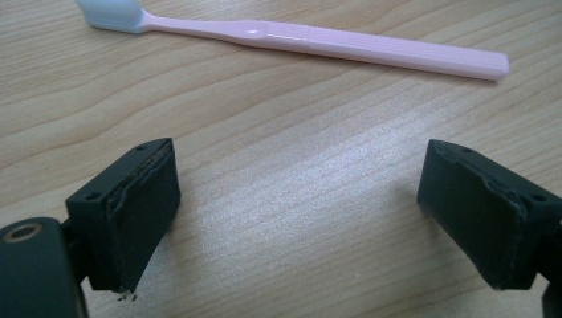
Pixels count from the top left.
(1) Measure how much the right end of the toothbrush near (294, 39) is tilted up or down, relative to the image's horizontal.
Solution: Down by 7°.
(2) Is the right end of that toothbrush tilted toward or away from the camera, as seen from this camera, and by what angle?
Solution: Toward by 6°.
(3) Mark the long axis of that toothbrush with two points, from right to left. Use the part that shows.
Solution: (511, 65) and (78, 14)
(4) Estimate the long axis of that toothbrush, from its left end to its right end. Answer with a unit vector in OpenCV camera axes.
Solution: [0.99, 0.15, -0.07]
